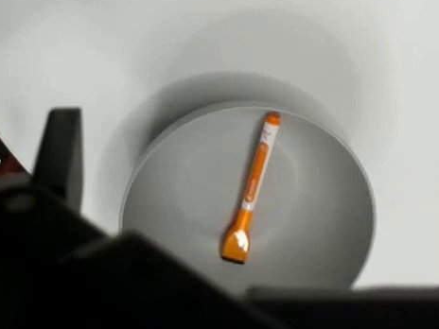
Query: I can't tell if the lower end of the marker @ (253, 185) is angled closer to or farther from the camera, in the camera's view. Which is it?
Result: farther
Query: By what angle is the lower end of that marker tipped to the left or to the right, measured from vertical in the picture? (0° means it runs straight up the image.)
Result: left by 17°
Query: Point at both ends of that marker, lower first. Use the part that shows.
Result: (230, 261) and (275, 112)
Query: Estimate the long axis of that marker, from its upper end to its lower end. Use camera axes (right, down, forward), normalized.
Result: (-0.27, 0.92, 0.30)
